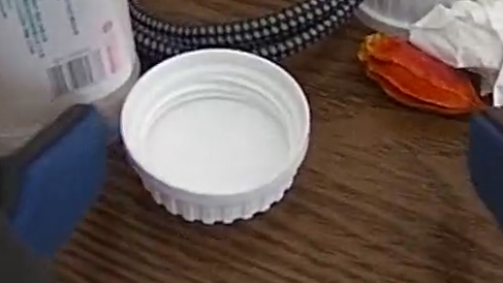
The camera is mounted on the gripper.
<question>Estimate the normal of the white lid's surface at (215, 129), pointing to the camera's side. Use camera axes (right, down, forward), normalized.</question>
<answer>(0.03, -0.56, -0.82)</answer>
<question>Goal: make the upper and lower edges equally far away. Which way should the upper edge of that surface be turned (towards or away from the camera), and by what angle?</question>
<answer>turn it towards the camera by 35 deg</answer>
